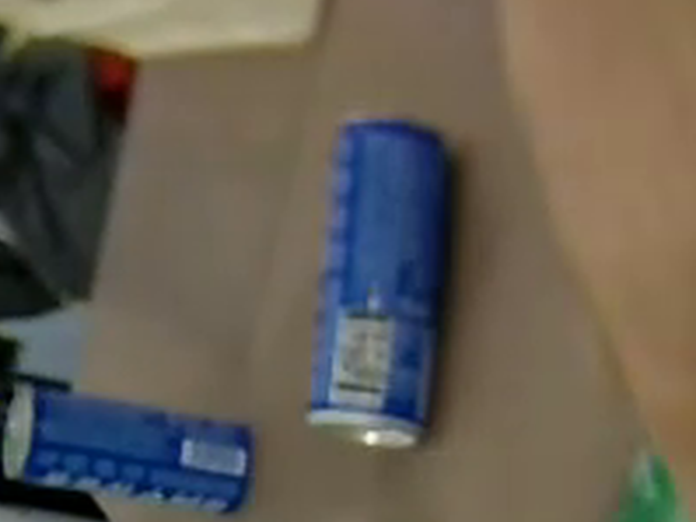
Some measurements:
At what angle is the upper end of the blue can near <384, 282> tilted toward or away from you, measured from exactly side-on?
15° away

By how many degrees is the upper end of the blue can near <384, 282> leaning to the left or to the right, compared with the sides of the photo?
4° right

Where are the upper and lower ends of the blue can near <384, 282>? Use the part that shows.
<394, 120> and <369, 444>

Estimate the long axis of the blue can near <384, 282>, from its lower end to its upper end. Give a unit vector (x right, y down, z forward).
[0.09, -0.96, 0.27]

